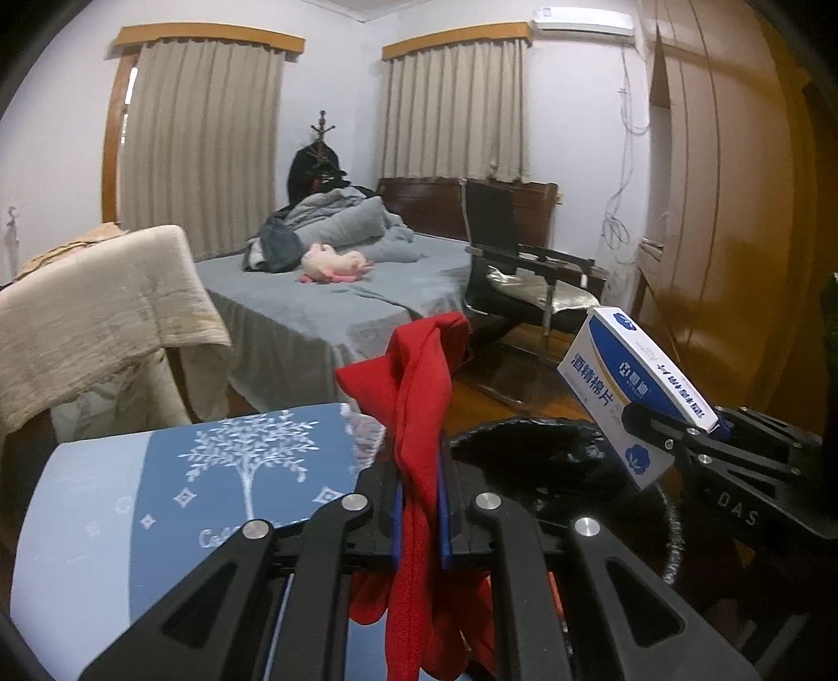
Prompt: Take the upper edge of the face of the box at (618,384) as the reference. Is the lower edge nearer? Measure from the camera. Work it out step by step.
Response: Normal (right, down, forward): (-0.94, 0.08, -0.35)
Result: No.

